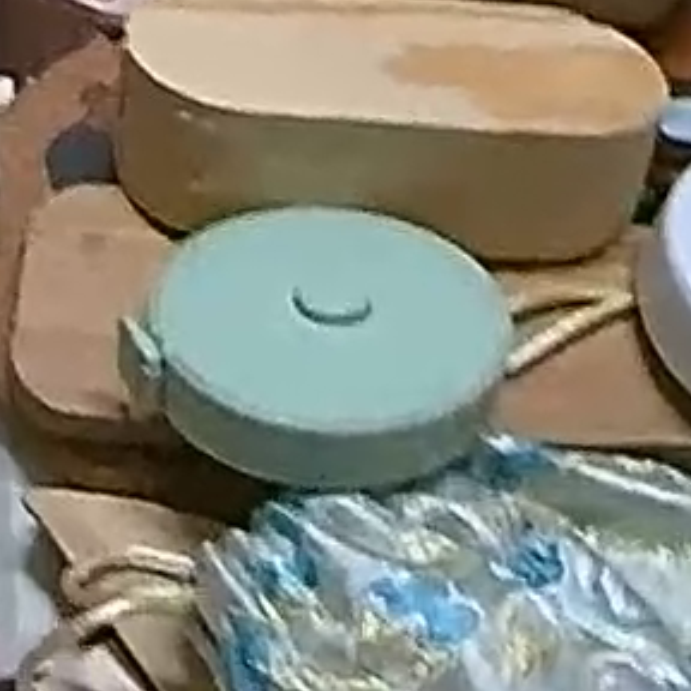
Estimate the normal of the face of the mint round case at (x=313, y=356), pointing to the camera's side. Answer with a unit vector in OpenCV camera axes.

[0.11, -0.72, -0.69]

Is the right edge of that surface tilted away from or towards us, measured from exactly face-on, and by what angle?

8° away.

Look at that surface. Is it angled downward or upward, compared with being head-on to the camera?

Up.

